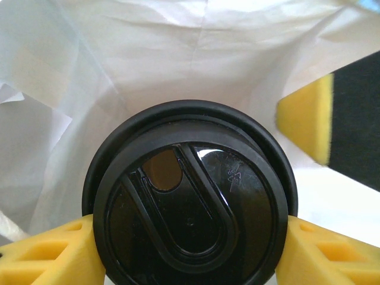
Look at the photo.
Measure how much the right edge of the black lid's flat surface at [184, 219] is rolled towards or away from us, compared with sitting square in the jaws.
2° away
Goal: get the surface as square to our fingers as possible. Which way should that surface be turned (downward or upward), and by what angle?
turn it 21° down
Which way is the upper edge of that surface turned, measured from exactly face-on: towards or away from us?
towards
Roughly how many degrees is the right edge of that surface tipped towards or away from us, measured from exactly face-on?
0°
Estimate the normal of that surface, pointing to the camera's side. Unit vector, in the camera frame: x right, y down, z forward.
x=0.02, y=0.08, z=-1.00
